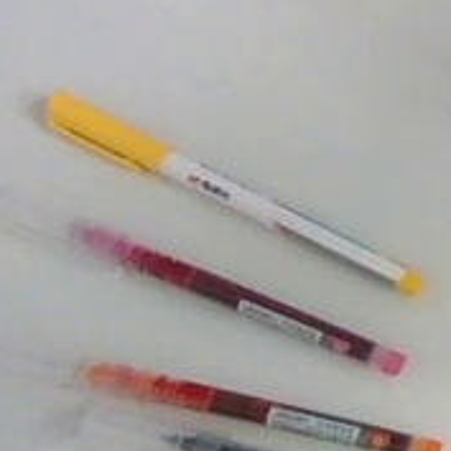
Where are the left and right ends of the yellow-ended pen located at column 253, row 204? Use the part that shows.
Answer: column 43, row 106 and column 424, row 285
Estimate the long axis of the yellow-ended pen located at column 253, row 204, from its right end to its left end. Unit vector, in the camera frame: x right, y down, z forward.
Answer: (-0.83, -0.44, 0.34)
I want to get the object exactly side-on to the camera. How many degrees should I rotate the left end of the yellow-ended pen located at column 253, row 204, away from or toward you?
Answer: turn it toward me by 20°
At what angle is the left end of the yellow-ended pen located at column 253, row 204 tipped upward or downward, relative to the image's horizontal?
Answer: upward by 25°
